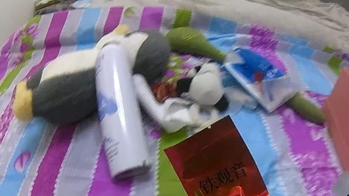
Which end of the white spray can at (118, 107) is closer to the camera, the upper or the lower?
the lower end
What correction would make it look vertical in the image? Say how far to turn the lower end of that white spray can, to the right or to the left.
turn it 9 deg to the left
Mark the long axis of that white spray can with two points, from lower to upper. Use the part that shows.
(133, 176) and (110, 37)
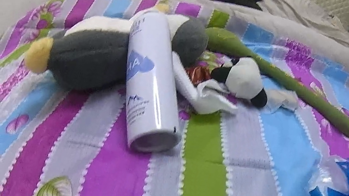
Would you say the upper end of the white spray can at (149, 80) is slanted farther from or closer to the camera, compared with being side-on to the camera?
farther from the camera
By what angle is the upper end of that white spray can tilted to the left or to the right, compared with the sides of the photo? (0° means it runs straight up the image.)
1 deg to the left
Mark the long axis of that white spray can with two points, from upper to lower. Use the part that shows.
(151, 9) and (154, 152)
